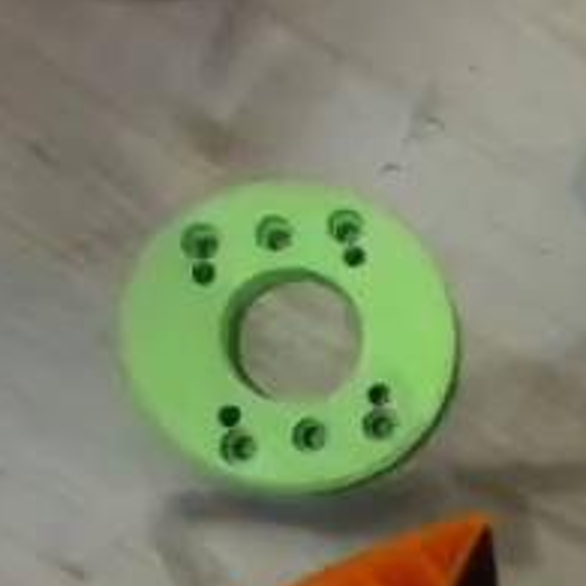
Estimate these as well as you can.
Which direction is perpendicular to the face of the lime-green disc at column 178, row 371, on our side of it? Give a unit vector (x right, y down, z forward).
(-0.10, -0.17, -0.98)
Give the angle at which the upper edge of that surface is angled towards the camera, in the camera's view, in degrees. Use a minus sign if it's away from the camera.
-6
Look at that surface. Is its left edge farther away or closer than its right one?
Farther away
